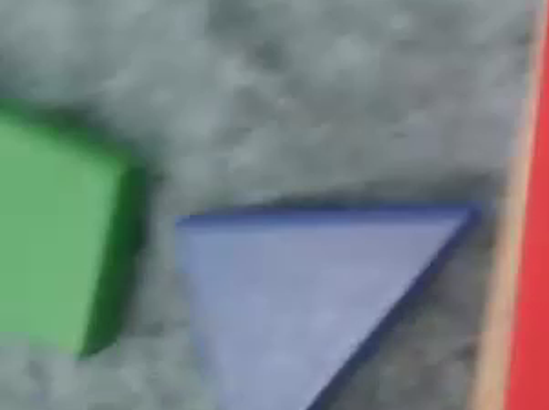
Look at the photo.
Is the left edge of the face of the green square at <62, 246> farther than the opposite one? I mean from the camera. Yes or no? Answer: yes
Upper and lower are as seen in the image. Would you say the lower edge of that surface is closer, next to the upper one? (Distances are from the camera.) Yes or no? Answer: no
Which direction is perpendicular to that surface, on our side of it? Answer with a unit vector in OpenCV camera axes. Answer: x=-0.44, y=0.21, z=-0.87
